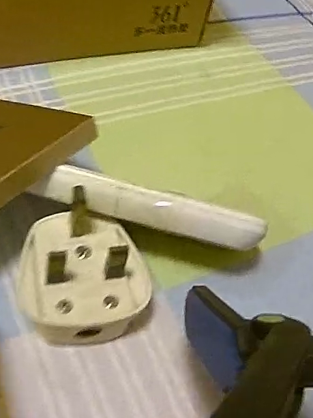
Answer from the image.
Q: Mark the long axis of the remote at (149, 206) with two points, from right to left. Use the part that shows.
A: (263, 241) and (34, 171)
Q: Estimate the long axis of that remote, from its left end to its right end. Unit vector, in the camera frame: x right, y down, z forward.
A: [0.95, 0.29, 0.09]
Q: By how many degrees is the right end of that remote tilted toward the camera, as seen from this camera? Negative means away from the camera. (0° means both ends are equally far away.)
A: -5
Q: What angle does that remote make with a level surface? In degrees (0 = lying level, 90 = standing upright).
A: 3 degrees
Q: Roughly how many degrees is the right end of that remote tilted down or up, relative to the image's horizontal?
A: down by 17 degrees
